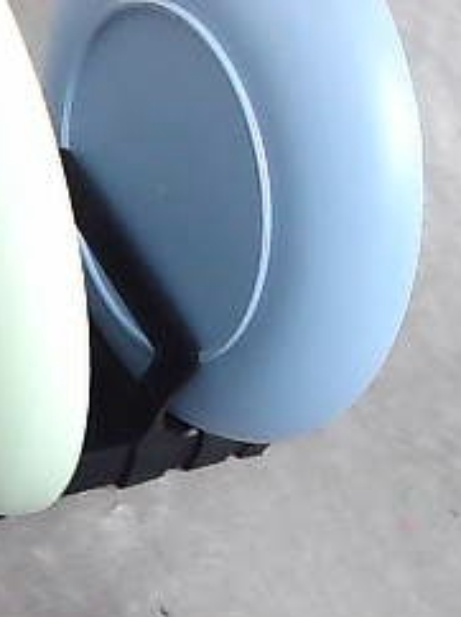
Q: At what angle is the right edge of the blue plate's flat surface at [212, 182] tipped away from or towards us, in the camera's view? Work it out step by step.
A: Normal (right, down, forward): [-0.80, 0.27, -0.54]
Result: Towards by 55 deg.
